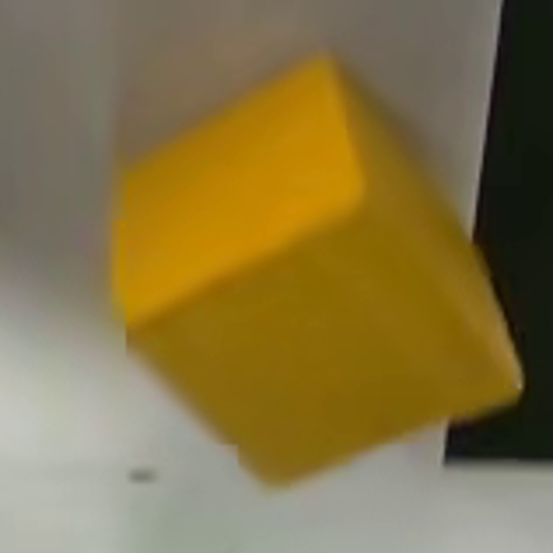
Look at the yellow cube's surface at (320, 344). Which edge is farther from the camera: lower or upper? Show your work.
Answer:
Normal (right, down, forward): [0.10, 0.62, -0.78]
Result: The lower edge
